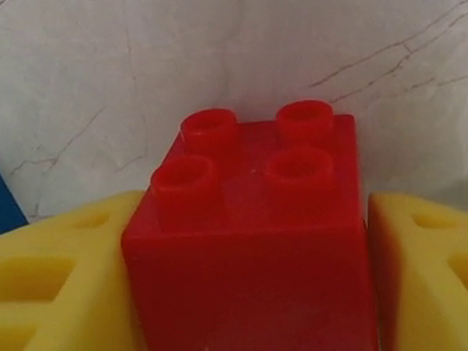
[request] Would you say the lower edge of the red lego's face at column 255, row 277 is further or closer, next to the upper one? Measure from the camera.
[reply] further
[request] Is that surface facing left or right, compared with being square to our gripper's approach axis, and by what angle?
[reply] left by 5 degrees
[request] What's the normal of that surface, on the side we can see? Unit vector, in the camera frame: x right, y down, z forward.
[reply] (-0.12, 0.57, -0.82)
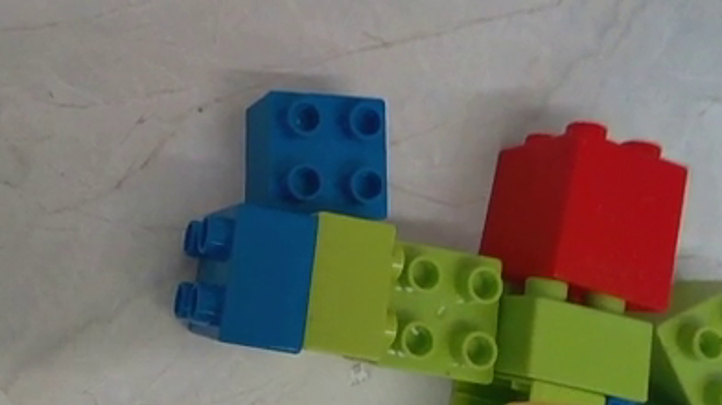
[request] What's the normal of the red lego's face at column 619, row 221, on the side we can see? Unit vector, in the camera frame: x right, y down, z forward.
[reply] (0.44, -0.09, -0.89)
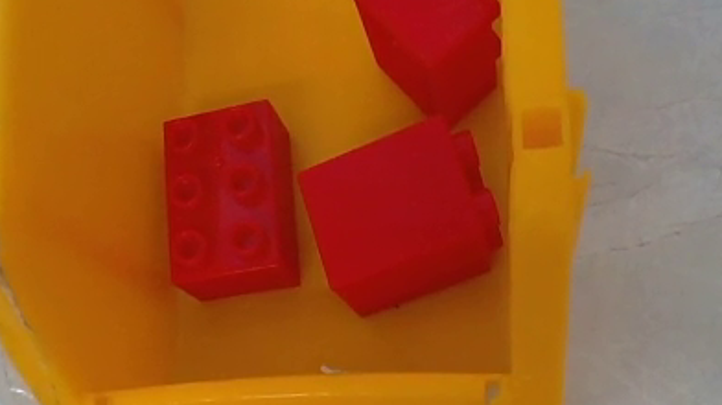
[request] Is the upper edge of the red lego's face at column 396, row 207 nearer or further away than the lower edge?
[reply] further away
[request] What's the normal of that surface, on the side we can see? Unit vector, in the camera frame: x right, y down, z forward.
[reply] (-0.23, -0.33, -0.91)
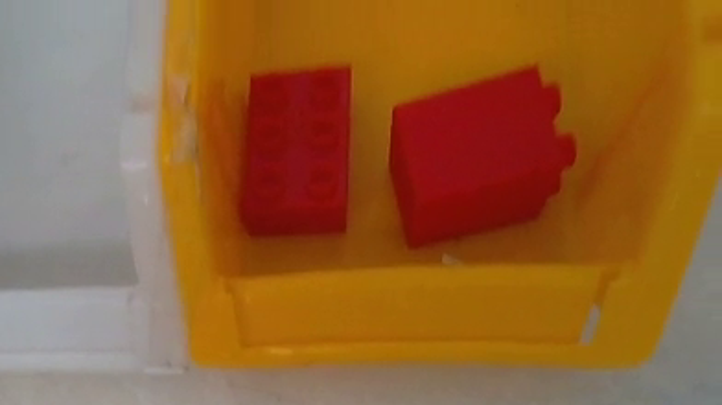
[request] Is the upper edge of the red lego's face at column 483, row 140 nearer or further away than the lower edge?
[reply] further away
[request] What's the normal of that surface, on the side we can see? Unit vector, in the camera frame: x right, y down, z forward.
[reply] (0.00, -0.47, -0.88)
